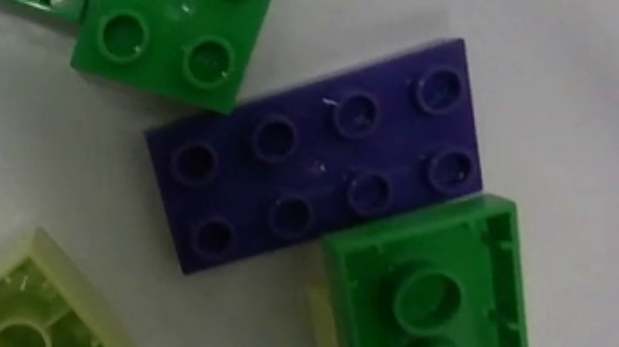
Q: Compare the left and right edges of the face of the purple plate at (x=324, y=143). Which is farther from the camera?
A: Right.
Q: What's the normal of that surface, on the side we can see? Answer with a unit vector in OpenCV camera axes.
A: x=0.25, y=0.14, z=-0.96
